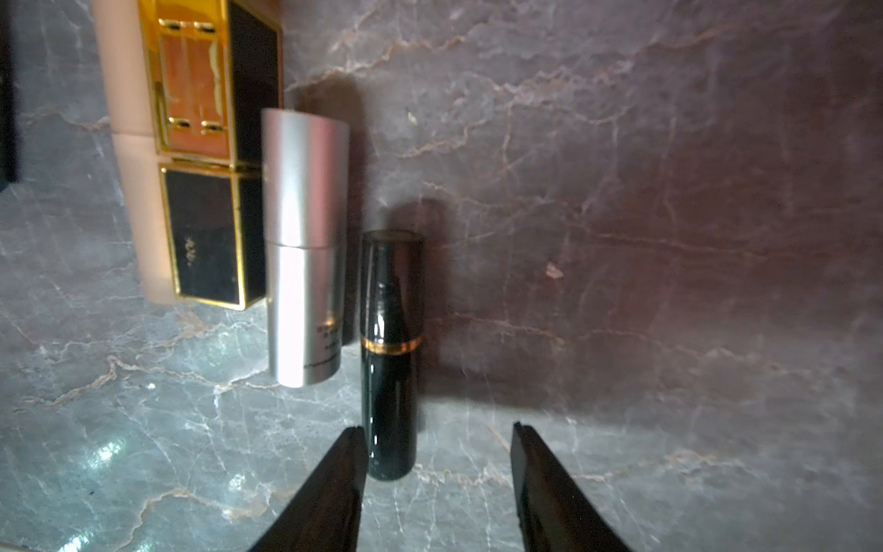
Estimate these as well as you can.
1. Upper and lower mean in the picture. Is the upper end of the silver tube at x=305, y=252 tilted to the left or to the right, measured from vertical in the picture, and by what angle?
1° to the right
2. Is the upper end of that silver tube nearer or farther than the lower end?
Nearer
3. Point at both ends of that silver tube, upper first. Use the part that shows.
x=308, y=114 and x=302, y=386
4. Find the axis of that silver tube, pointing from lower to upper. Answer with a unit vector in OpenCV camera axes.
x=0.15, y=-0.94, z=-0.31
